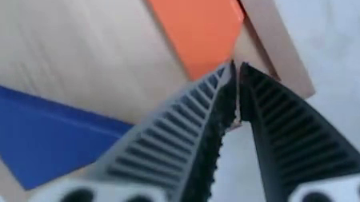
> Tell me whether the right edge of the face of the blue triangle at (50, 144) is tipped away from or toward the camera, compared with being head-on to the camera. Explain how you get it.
Normal (right, down, forward): (-0.18, 0.52, -0.84)
Result: toward
